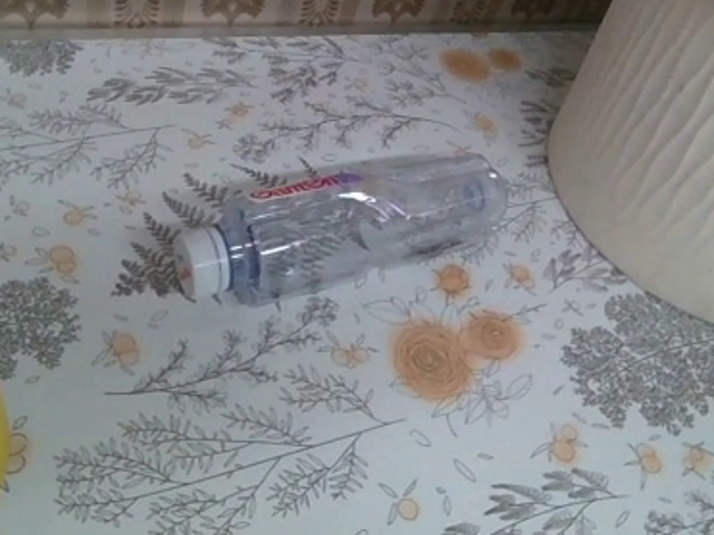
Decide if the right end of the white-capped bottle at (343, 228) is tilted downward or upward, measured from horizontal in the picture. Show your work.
Ends: right (503, 182); left (179, 276)
Result: Up.
